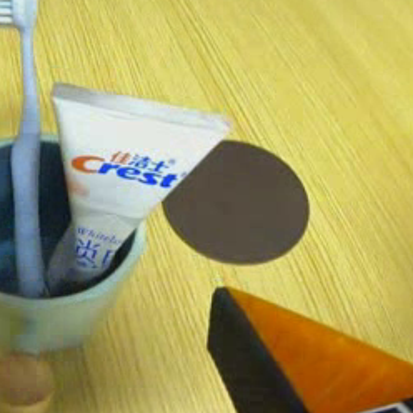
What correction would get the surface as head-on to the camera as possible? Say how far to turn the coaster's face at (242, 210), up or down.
turn it 28 degrees down
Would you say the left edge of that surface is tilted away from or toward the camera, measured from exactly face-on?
toward the camera
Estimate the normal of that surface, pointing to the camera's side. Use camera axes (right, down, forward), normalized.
(0.28, -0.45, -0.85)
